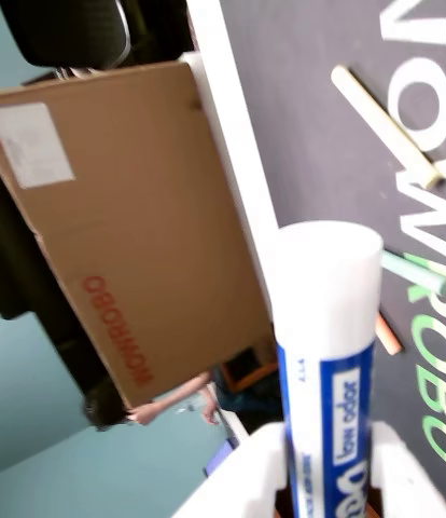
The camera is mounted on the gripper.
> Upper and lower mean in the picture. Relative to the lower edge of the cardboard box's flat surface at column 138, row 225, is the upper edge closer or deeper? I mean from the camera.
closer
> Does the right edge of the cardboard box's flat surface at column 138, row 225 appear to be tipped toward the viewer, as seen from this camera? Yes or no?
no
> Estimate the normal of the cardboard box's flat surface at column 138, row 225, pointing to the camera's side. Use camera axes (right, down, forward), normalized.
x=0.34, y=0.26, z=-0.90
